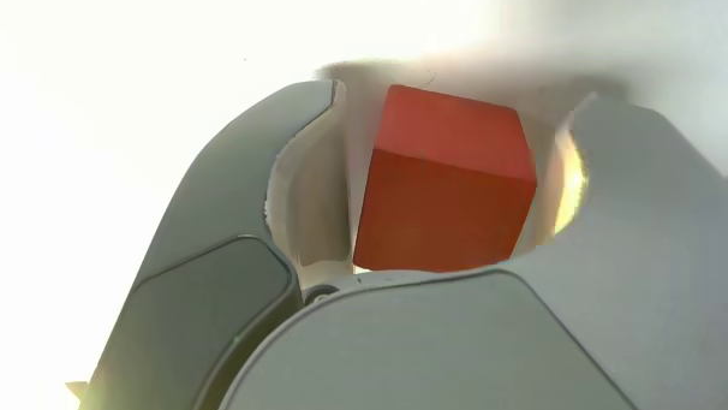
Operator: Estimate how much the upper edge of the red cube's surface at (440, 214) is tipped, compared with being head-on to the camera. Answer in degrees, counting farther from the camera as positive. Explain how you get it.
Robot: Normal (right, down, forward): (-0.17, 0.54, -0.82)
Result: -34
